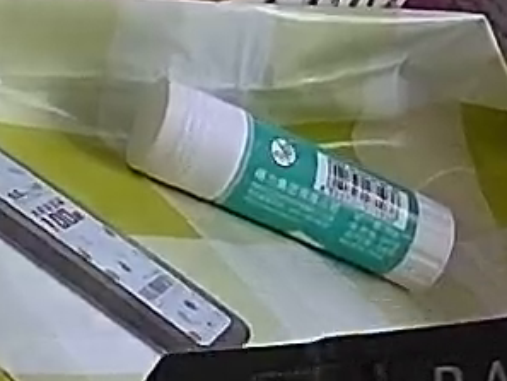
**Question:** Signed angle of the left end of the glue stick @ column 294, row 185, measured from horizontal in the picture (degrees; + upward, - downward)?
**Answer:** 25

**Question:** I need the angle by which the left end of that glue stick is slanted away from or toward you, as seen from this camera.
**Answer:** 25° toward

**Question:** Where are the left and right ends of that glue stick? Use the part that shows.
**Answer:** column 136, row 113 and column 449, row 260

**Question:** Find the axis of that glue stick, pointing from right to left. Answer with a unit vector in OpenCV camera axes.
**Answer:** [-0.85, -0.37, -0.38]

